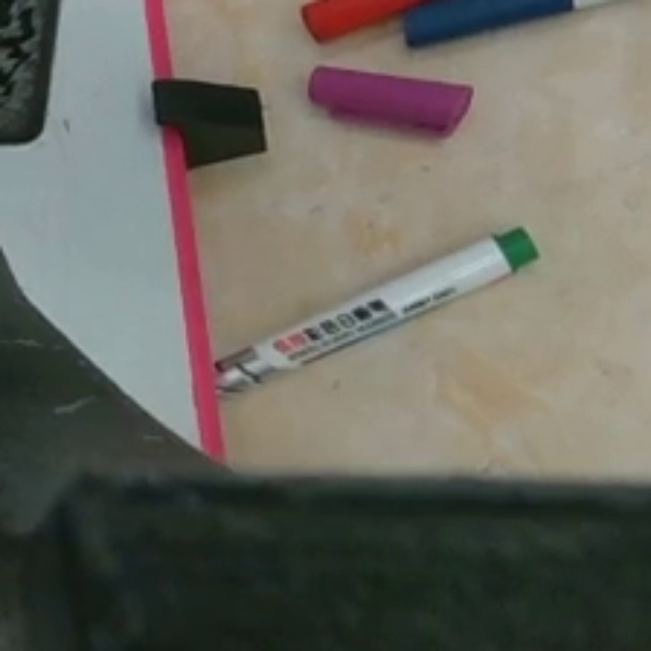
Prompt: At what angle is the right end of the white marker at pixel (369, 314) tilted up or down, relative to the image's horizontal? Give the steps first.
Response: Ends: right (532, 242); left (215, 382)
Result: 24° up.

